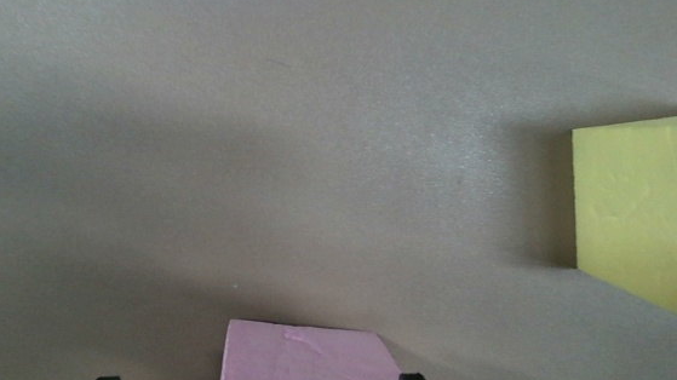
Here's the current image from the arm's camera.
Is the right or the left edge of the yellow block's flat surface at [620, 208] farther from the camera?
Left.
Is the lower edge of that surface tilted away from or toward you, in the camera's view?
Away.
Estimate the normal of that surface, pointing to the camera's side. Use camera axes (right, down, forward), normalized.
x=-0.99, y=0.11, z=-0.11
